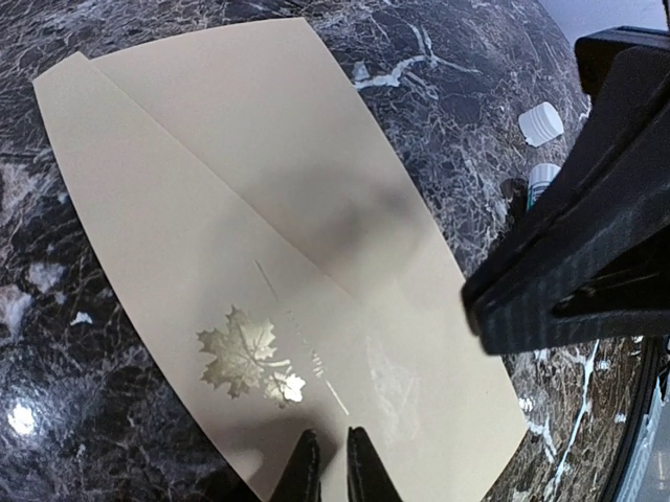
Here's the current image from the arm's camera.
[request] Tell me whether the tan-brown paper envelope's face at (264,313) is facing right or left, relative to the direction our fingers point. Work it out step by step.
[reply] Normal (right, down, forward): (0.46, -0.23, -0.86)
Fingers: (-0.02, -0.40, 0.92)
Result: right
